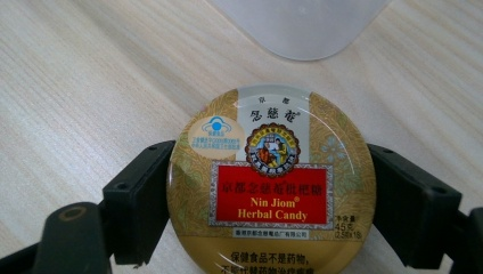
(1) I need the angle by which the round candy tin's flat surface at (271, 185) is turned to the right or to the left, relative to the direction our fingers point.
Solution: 0 degrees.
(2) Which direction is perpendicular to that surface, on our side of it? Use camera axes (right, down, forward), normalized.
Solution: [0.01, -0.14, -0.99]
